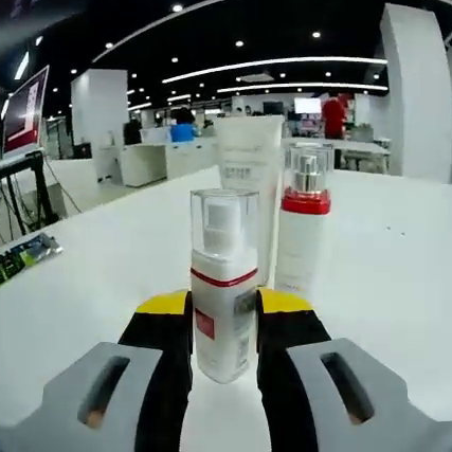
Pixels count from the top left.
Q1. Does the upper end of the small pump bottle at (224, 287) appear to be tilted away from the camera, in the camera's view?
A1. no

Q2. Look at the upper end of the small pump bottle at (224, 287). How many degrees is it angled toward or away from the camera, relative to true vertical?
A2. 13 degrees away

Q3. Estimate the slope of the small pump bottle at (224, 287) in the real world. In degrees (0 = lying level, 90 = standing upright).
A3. 77 degrees

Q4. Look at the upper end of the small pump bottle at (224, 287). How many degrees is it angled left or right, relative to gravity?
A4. 3 degrees right

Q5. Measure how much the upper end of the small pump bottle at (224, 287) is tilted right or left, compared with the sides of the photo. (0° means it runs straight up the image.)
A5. 0 degrees

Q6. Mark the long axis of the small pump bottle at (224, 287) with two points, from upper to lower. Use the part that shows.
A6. (225, 189) and (223, 382)

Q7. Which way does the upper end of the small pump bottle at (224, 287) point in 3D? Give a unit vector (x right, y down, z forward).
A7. (0.01, -0.98, -0.22)

